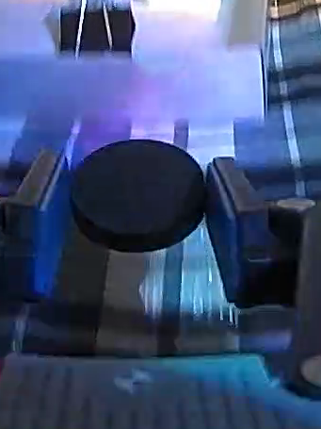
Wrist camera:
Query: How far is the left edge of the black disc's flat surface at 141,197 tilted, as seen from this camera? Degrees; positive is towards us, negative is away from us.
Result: -5
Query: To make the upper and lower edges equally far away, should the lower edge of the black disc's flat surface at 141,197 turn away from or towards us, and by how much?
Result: Turn it 38° away from us.
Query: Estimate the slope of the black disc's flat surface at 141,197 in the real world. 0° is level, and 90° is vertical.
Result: 6°.
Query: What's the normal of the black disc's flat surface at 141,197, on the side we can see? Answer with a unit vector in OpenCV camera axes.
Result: [-0.05, -0.60, -0.80]
